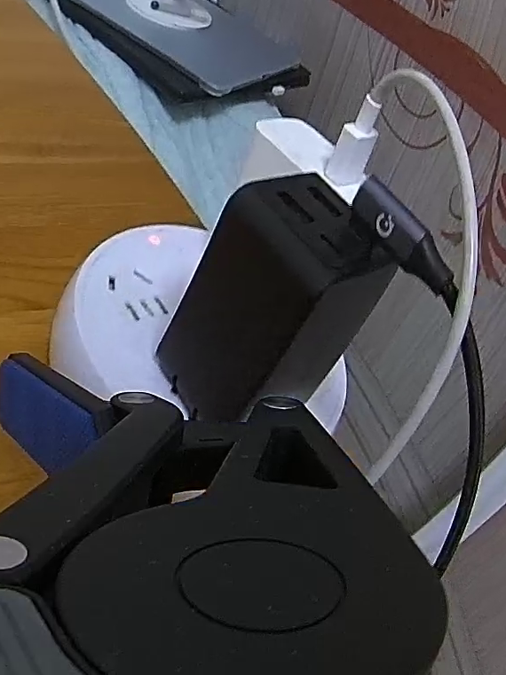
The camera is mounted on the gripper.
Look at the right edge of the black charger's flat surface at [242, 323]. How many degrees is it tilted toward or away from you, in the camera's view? 44° toward me
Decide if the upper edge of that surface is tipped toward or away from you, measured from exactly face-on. toward me
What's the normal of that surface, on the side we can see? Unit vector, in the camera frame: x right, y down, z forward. [-0.66, 0.22, -0.71]
